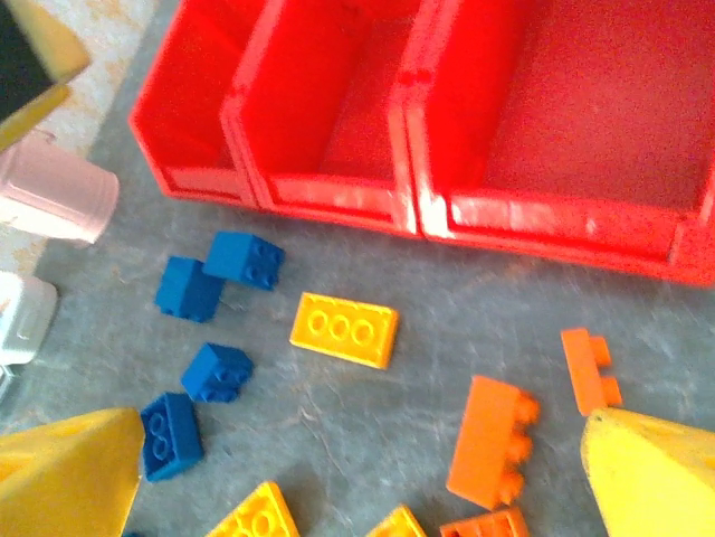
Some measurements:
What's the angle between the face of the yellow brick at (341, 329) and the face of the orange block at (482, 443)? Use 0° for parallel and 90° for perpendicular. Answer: 1°
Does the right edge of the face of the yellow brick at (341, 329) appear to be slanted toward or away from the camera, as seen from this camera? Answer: Toward the camera
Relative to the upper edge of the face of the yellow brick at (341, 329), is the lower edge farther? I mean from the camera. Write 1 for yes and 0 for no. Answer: 0
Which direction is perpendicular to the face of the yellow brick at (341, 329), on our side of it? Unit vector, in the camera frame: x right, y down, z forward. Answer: x=-0.49, y=-0.31, z=-0.81
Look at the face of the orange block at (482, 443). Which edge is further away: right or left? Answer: The left edge
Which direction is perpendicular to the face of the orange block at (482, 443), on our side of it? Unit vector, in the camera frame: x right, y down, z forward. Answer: x=-0.51, y=-0.30, z=-0.81
